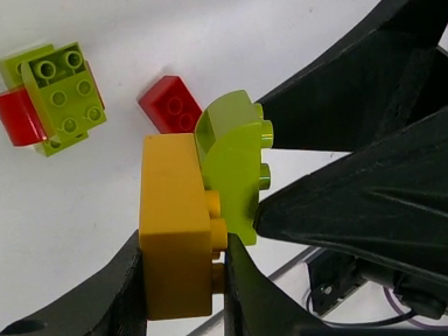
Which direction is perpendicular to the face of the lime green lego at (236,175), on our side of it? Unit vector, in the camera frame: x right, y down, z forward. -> [0.20, 0.43, -0.88]
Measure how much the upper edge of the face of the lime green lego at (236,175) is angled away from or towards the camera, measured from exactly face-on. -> towards the camera by 27°
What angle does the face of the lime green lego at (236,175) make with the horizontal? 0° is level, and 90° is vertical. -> 31°
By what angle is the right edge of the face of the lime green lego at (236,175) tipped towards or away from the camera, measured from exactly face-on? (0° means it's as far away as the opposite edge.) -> away from the camera by 14°
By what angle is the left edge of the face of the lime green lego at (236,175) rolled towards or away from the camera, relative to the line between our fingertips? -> towards the camera by 10°
